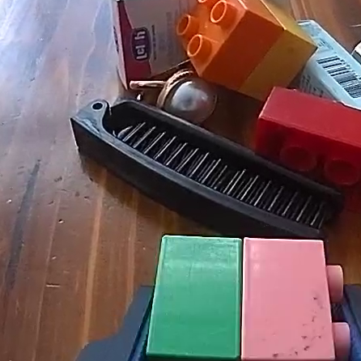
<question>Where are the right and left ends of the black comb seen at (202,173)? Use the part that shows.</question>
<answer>(331,231) and (74,113)</answer>
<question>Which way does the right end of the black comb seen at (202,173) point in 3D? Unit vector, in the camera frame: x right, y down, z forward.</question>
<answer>[0.84, 0.40, -0.36]</answer>
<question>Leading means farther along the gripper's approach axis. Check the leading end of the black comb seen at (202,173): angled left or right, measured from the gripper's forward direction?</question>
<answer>left</answer>
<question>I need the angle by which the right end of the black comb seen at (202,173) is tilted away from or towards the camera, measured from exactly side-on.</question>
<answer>21 deg towards</answer>
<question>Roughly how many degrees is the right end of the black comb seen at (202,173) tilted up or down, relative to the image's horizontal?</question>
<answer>25 deg down</answer>
